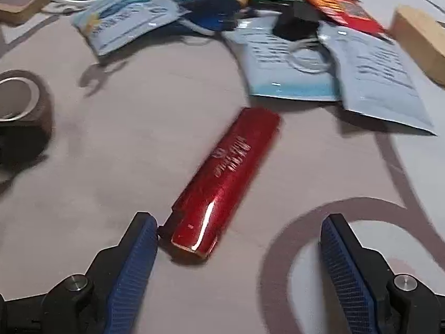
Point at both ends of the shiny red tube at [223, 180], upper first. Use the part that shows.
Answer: [268, 107] and [179, 253]
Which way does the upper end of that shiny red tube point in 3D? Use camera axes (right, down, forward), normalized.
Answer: (0.46, -0.72, 0.52)
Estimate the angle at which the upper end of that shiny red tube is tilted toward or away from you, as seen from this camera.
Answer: 32° away
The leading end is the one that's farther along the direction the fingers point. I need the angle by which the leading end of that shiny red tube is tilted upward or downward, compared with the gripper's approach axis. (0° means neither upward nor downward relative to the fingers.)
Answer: 33° up
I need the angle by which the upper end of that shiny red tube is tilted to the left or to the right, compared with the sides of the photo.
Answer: 31° right
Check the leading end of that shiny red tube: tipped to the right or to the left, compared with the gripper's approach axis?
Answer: right
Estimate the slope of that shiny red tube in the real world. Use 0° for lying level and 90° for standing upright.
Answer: 3°
